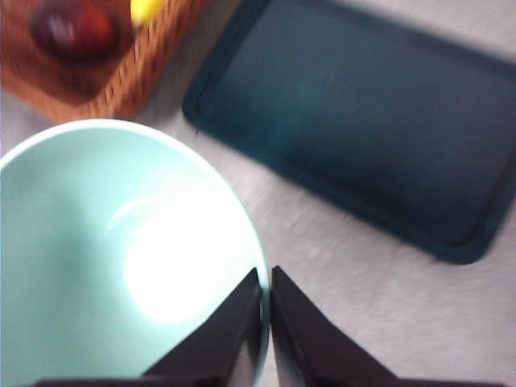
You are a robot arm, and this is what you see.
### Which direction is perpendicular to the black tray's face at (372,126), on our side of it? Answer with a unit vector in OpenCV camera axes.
[-0.22, -0.21, -0.95]

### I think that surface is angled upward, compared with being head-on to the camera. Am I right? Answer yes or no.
Yes

